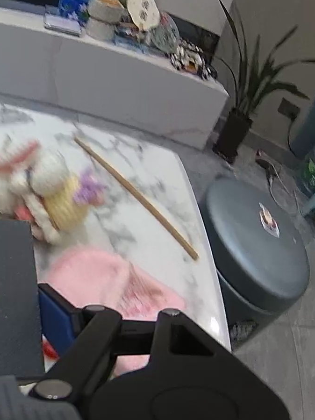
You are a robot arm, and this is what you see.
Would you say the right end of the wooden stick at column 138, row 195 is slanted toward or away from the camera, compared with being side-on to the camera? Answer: Toward the camera.
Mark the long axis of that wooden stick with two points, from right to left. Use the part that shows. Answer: column 198, row 258 and column 74, row 137
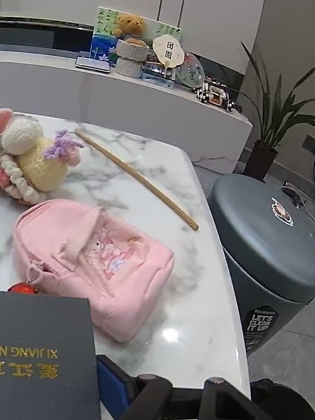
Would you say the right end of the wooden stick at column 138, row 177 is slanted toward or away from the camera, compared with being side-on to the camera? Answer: Toward the camera.
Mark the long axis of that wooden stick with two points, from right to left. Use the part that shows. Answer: column 198, row 228 and column 75, row 131
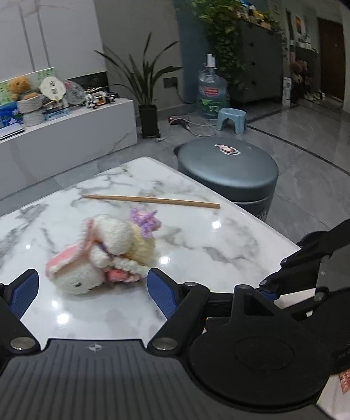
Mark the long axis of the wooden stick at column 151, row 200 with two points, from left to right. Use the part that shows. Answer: column 82, row 196 and column 220, row 205
